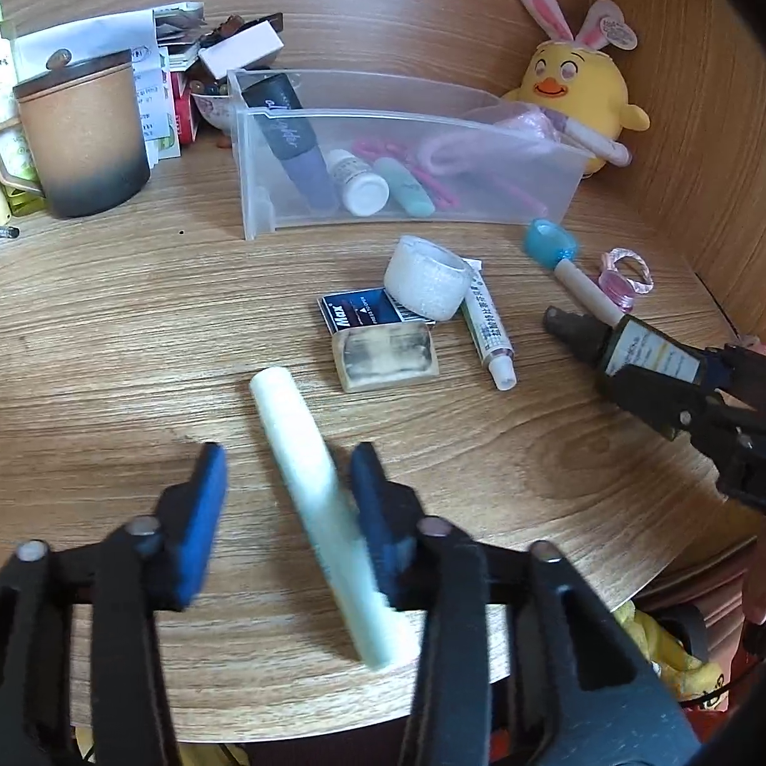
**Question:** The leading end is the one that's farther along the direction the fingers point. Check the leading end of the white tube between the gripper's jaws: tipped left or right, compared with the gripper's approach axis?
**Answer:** Left.

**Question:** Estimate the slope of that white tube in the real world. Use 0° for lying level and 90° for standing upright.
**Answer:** 0 degrees.

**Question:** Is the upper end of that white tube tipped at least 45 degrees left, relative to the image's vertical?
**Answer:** Nope.

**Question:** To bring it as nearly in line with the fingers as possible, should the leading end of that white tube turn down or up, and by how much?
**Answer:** Turn it 35 degrees down.

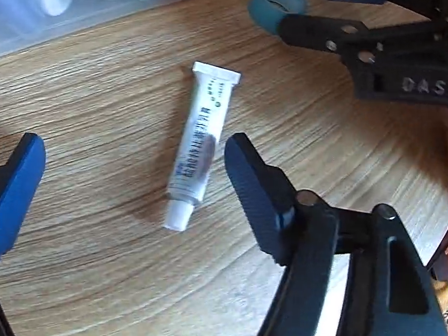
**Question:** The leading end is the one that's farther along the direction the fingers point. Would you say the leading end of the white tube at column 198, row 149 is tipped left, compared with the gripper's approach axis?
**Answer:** Nope.

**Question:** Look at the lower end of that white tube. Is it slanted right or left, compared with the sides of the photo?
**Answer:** Left.

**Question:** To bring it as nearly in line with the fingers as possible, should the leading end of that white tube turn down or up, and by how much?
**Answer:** Turn it 36 degrees down.

